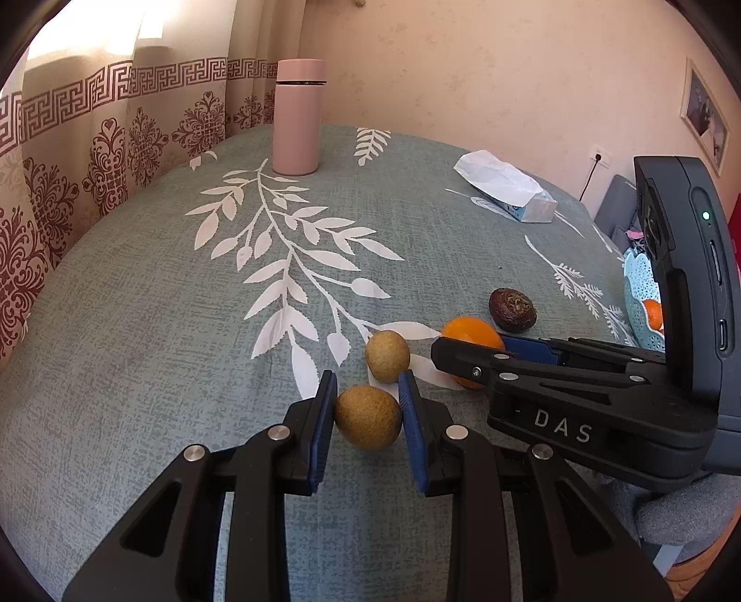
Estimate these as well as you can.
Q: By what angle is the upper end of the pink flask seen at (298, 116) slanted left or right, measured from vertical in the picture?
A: 3 deg right.
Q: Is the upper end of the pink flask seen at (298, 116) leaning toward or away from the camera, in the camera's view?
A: Toward the camera.
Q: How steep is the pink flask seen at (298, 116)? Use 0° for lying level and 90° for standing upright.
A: 88 deg.
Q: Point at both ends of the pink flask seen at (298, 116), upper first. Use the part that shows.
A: (303, 58) and (296, 175)
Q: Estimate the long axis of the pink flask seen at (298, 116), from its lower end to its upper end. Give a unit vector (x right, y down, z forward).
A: (0.14, -0.69, -0.71)
